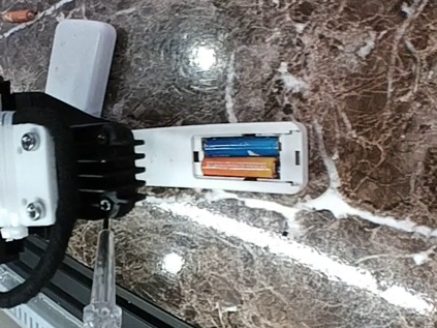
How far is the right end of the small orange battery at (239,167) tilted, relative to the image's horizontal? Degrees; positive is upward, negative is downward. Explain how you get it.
Ends: right (276,168); left (201,166)
Result: -1
